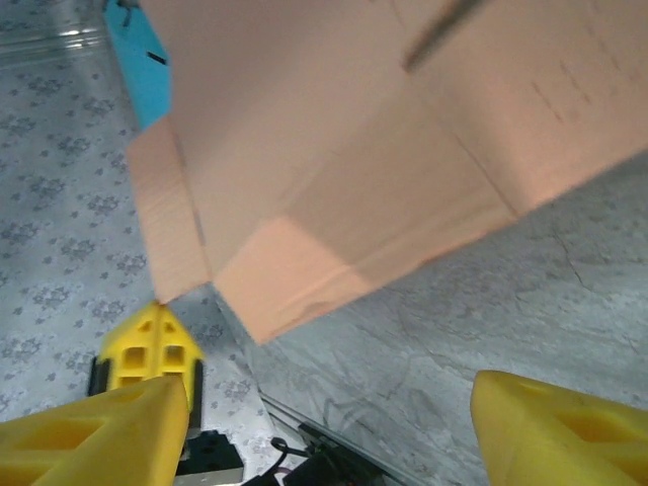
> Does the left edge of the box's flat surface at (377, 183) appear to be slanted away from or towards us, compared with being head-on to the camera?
away from us
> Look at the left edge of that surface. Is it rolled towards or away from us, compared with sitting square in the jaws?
away from us
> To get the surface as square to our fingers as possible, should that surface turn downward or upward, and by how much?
turn it 2° upward
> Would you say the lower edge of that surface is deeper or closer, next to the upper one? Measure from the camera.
deeper
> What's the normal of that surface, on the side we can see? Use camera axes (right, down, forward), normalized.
x=-0.69, y=0.35, z=-0.64
